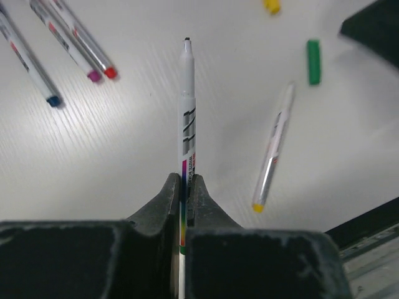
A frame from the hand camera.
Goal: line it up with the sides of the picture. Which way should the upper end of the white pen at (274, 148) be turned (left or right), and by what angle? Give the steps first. Ends: upper (293, 82); lower (255, 211)
Result: Turn it left by 17 deg
